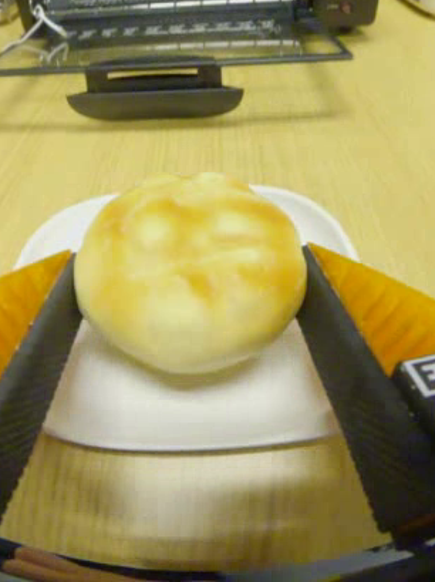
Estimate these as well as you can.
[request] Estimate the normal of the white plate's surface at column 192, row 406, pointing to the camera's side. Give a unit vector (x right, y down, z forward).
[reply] x=-0.02, y=-0.49, z=-0.87
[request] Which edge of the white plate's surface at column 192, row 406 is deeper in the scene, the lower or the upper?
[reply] upper
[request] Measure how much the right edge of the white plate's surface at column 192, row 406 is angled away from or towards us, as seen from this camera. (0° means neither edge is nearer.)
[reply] 3° towards
